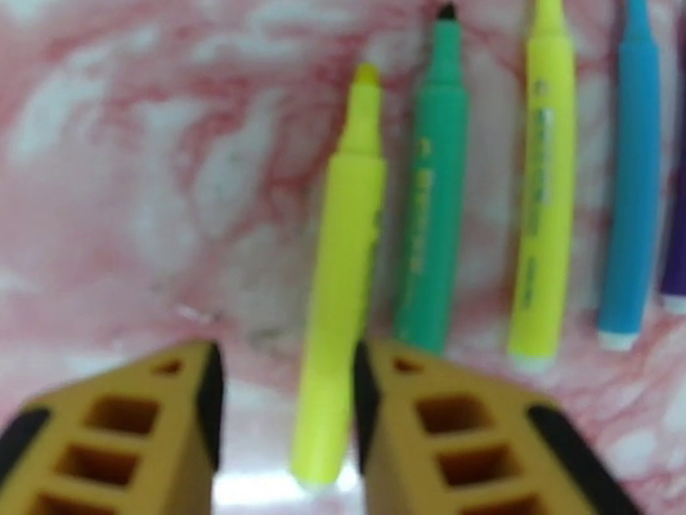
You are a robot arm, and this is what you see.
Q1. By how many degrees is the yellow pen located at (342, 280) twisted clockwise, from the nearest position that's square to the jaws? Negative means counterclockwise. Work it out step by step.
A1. Ends: upper (367, 63); lower (309, 487)
Axis, lower to upper (right, down, forward): x=0.12, y=-0.99, z=-0.07
Fingers: x=-0.08, y=-0.69, z=0.72
Result: 10

